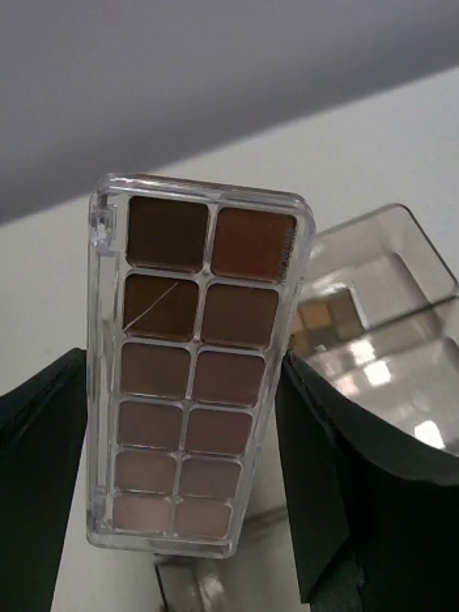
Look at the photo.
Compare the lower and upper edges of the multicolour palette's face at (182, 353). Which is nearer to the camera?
upper
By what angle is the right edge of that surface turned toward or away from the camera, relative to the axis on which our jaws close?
0 degrees
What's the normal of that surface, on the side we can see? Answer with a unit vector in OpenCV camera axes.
[0.04, 0.40, -0.92]
